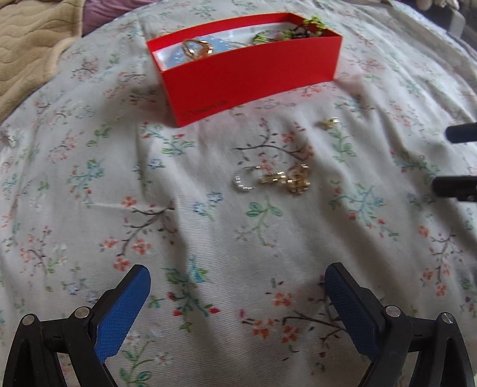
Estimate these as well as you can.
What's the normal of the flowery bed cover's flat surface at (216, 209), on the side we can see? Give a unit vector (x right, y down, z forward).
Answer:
[-0.05, -0.48, -0.87]
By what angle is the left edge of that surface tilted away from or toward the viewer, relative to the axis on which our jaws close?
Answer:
Away by 4 deg.
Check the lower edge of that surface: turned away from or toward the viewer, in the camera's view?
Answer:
Toward.
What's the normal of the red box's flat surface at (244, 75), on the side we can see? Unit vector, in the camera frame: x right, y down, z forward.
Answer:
[0.43, 0.77, -0.48]
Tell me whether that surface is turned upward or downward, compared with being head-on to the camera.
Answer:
Down.
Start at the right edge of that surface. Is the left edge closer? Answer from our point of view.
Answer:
Yes.
